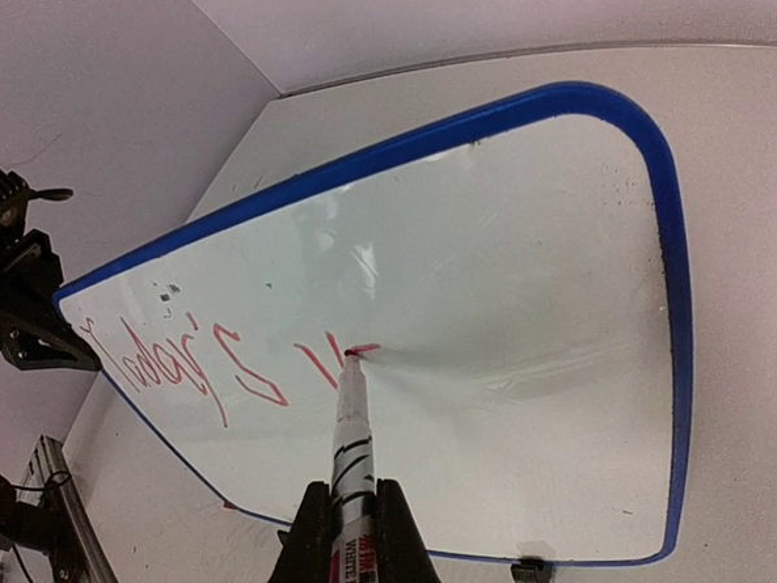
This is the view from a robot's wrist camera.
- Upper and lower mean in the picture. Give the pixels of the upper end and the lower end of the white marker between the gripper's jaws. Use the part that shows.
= [353, 346] and [353, 582]
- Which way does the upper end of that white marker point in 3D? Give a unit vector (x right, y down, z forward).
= x=-0.07, y=-0.36, z=0.93
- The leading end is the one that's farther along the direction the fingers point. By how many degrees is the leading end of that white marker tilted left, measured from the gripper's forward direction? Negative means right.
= 0
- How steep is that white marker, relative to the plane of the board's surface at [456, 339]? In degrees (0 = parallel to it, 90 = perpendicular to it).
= 60 deg
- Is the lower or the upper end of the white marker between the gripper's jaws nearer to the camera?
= Lower
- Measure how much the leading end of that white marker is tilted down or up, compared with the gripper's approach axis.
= Down by 8 deg
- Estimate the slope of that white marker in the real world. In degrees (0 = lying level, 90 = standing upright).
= 28 deg
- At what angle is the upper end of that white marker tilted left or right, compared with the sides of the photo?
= 0 deg
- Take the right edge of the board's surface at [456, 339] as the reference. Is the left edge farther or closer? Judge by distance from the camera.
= Farther
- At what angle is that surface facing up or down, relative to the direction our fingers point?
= Down by 11 deg
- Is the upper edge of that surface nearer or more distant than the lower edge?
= Nearer
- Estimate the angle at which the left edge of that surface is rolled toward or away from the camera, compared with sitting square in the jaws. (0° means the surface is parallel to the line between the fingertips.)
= Away by 24 deg
